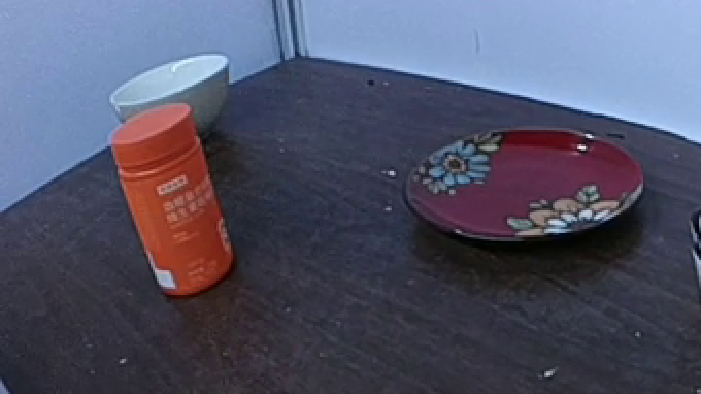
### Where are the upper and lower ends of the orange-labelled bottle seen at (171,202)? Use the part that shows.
(145,111) and (202,291)

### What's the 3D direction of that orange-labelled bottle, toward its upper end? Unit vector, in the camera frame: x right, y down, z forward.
(-0.18, -0.87, -0.46)

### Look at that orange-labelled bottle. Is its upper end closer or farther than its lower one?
closer

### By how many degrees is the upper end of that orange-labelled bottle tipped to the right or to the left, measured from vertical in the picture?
18 degrees to the left

